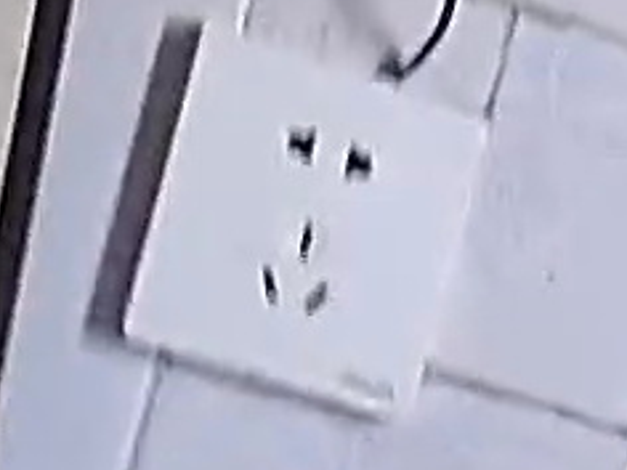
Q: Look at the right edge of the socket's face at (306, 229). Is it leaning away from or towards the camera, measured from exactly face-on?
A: away
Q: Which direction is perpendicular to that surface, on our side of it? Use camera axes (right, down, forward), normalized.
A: (0.33, 0.05, -0.94)
